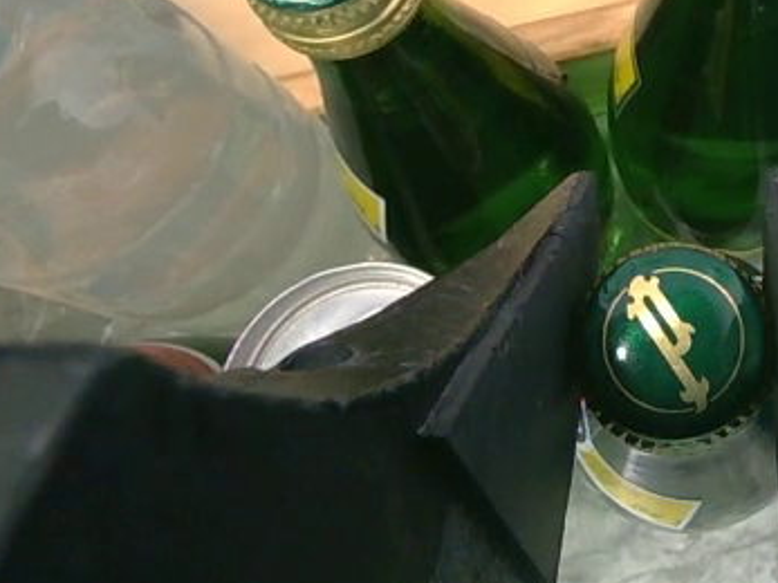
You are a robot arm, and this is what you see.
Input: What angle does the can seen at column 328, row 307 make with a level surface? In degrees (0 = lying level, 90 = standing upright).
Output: 1 deg
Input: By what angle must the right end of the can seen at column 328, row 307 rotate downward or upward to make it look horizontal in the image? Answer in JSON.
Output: {"turn": "down", "degrees": 26}
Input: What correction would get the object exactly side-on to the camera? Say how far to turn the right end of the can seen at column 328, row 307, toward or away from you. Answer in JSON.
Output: {"turn": "away", "degrees": 16}
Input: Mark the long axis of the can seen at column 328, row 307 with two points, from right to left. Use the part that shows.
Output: column 423, row 262 and column 222, row 358
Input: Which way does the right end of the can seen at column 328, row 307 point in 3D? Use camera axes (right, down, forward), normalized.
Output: (0.88, -0.42, -0.22)
